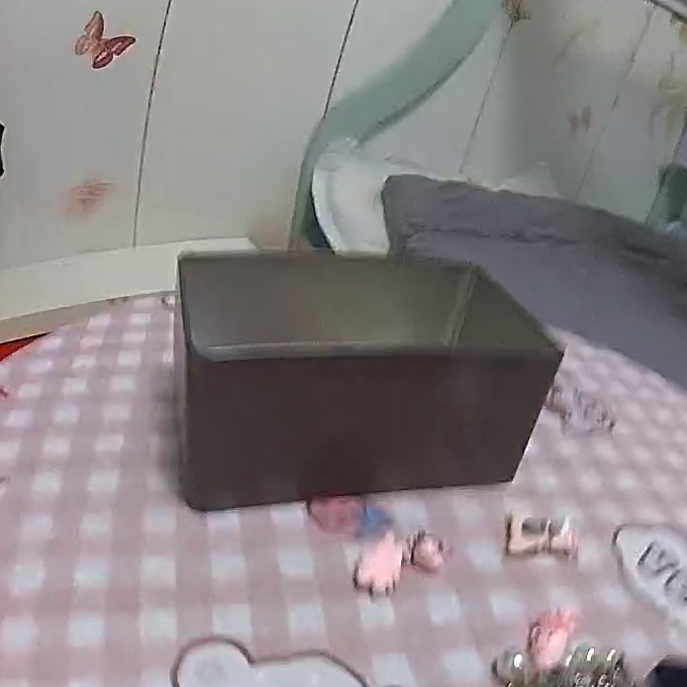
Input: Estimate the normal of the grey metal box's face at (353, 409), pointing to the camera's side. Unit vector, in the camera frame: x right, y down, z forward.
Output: [0.26, 0.48, -0.84]
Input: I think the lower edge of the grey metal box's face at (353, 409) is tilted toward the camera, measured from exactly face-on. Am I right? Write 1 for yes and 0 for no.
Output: 0
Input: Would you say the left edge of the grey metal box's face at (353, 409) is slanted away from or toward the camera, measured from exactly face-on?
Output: toward the camera
